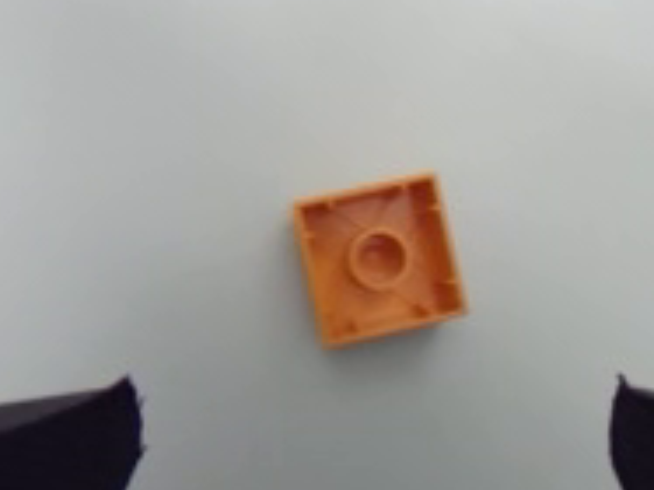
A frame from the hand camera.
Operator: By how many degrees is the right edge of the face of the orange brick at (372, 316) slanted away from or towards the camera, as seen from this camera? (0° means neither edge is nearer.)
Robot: away by 7 degrees
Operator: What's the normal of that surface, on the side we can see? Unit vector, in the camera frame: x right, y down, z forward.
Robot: (0.07, 0.02, -1.00)
